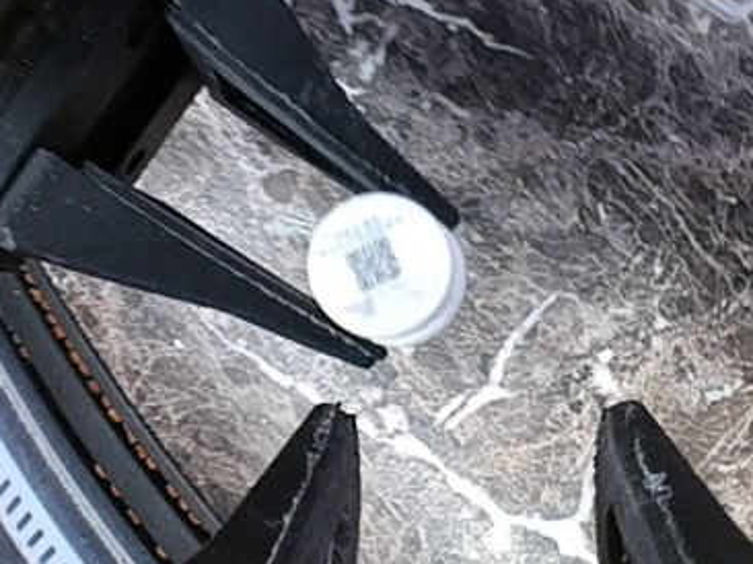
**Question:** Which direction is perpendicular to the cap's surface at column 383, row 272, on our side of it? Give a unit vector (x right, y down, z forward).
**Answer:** (-0.11, -0.10, -0.99)

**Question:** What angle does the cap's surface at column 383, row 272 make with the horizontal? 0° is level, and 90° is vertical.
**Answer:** 12 degrees

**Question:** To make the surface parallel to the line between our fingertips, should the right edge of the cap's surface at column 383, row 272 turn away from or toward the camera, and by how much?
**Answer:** turn it 2 degrees toward the camera

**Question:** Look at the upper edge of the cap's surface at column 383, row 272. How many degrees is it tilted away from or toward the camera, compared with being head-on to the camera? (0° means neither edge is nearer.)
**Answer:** 6 degrees away

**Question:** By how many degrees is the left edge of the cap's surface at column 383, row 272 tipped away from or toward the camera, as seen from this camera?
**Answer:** 6 degrees away

